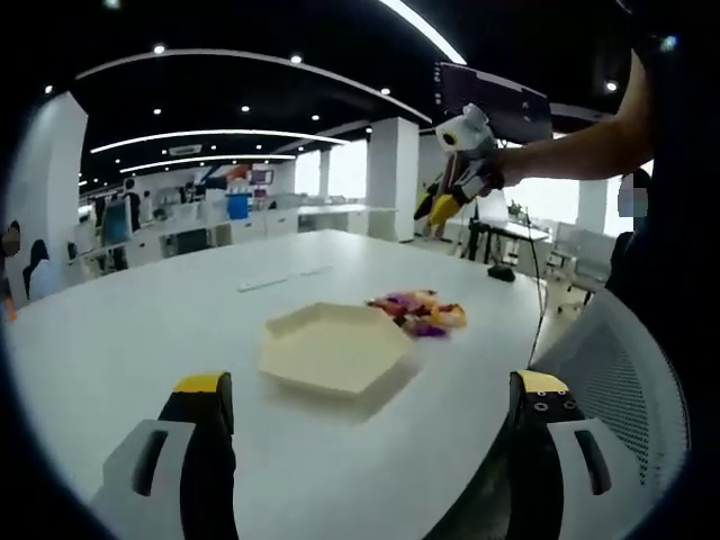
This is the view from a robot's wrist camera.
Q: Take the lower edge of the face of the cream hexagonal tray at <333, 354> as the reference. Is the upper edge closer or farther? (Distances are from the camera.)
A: farther
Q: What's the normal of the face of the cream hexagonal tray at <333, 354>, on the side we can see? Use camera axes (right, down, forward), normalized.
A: x=0.04, y=-0.95, z=-0.32
